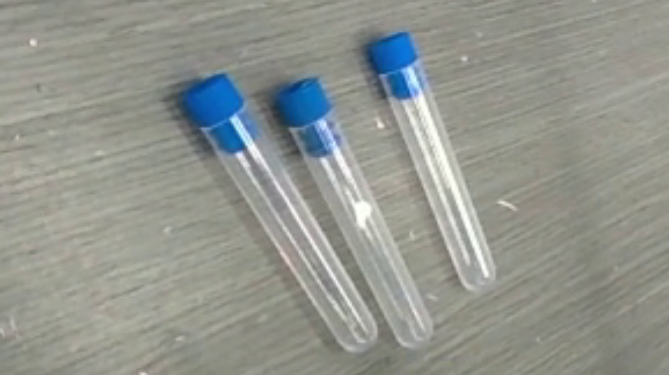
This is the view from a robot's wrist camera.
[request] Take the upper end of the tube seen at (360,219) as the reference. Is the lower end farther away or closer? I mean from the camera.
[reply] farther away
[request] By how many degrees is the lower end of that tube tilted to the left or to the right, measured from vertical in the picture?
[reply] right by 26°
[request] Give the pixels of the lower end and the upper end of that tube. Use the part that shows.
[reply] (422,344) and (293,84)
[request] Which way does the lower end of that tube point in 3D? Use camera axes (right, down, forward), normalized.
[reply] x=0.42, y=0.86, z=0.29
